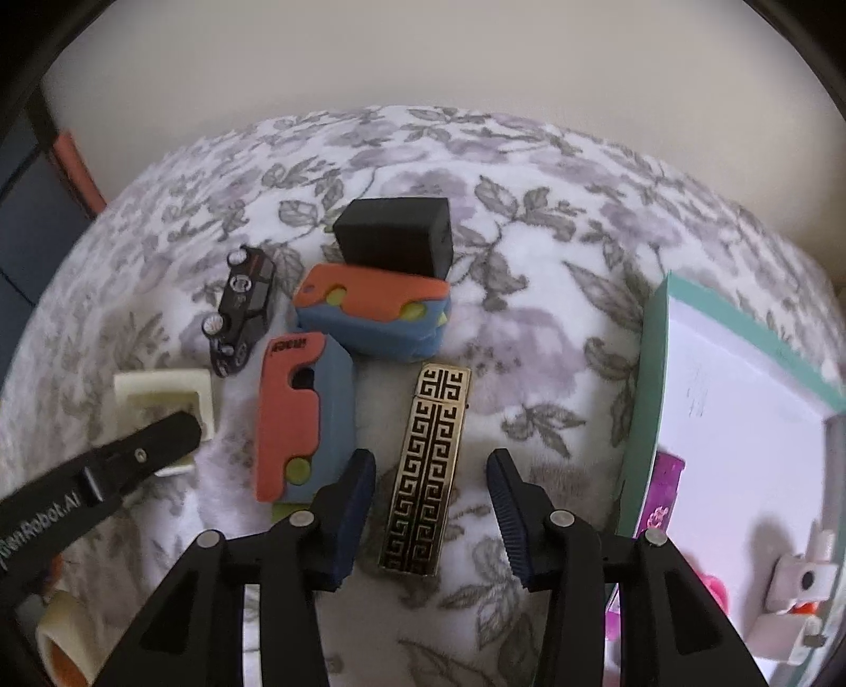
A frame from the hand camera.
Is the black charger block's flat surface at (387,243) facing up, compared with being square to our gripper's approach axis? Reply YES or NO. NO
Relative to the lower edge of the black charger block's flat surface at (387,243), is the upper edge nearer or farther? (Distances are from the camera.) Nearer.
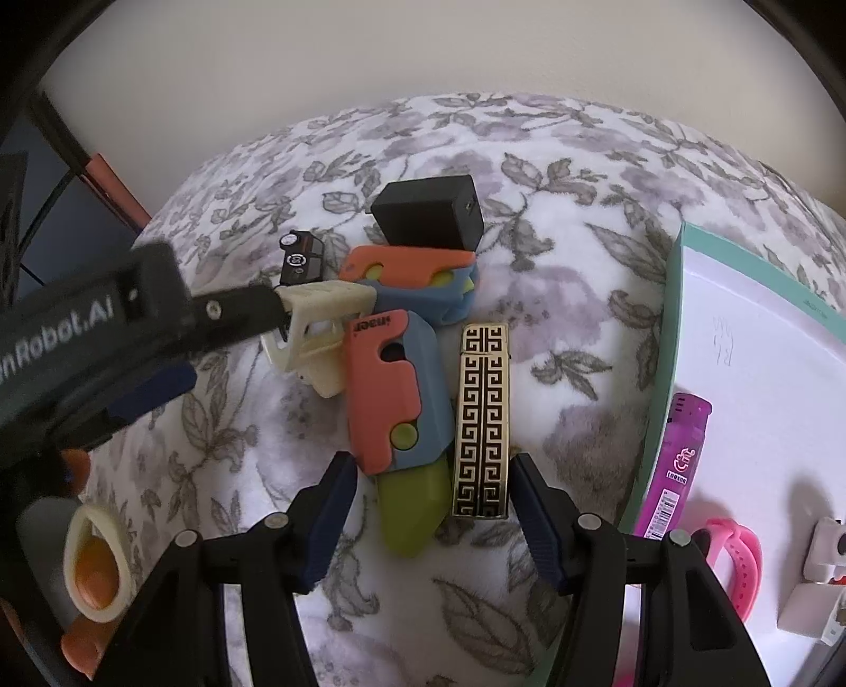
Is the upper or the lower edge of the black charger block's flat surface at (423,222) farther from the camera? Lower.
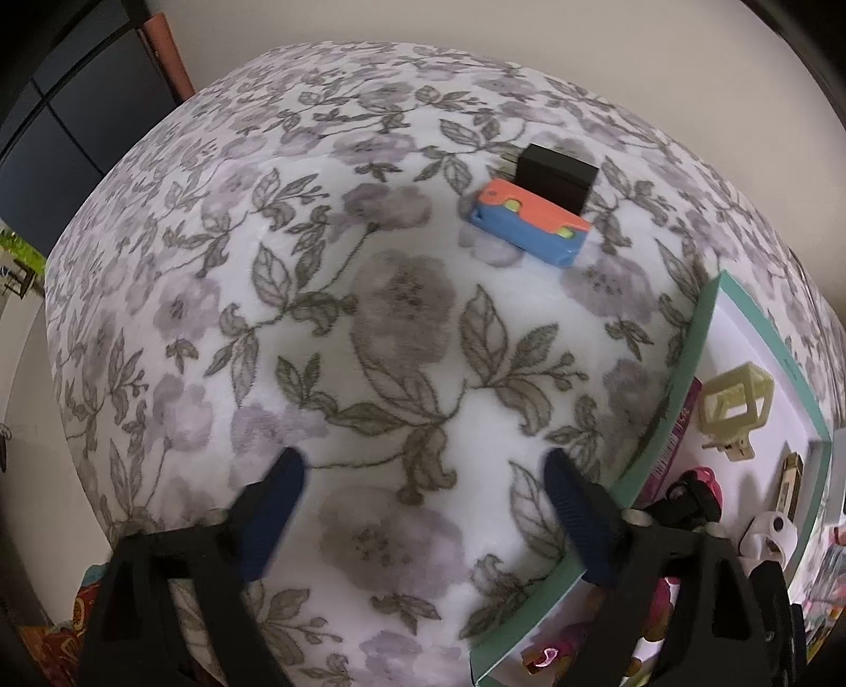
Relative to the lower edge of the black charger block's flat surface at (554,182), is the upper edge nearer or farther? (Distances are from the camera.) Nearer.
